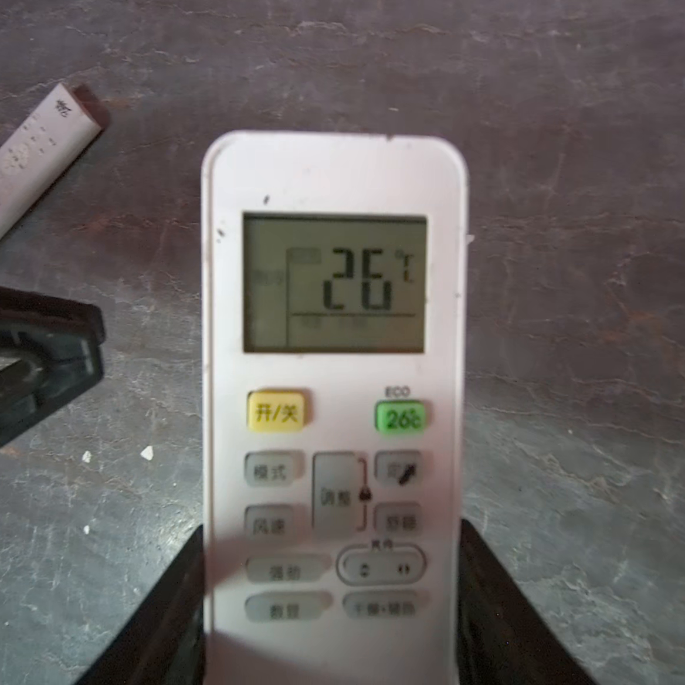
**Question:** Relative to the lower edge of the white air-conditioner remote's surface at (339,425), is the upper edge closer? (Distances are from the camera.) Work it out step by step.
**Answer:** Normal (right, down, forward): [0.10, 0.07, -0.99]
Result: Yes

